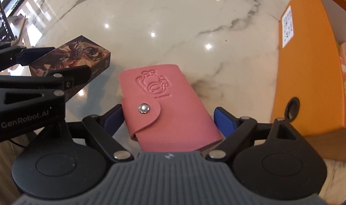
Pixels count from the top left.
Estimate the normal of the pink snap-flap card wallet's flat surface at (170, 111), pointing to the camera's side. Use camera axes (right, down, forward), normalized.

[0.09, -0.53, -0.85]

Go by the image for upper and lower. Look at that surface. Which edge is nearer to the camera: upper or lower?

lower

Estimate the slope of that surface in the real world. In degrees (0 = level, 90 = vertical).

18 deg

